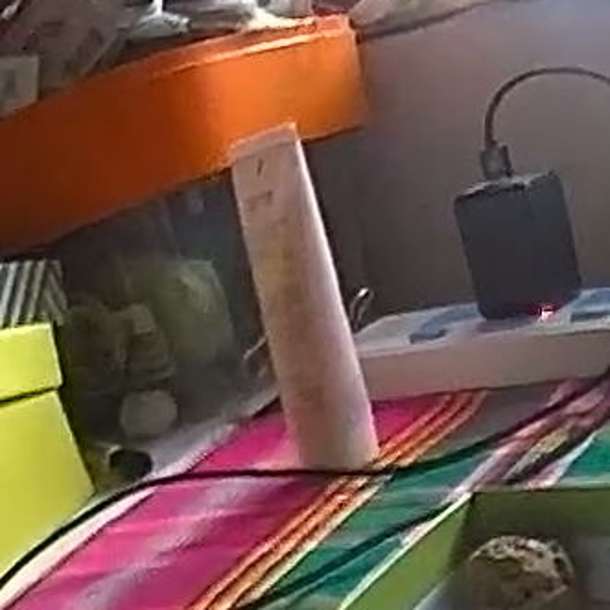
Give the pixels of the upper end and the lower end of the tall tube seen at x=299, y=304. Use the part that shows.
x=262, y=132 and x=340, y=478

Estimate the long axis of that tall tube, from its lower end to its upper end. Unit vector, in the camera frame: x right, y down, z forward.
(-0.25, -0.97, -0.08)

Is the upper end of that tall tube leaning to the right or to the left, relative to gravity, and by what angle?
Right by 3°.

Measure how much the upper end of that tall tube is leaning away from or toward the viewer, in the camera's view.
Toward by 5°.

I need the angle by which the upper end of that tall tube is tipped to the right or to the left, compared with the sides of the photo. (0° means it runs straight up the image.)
Left by 13°.

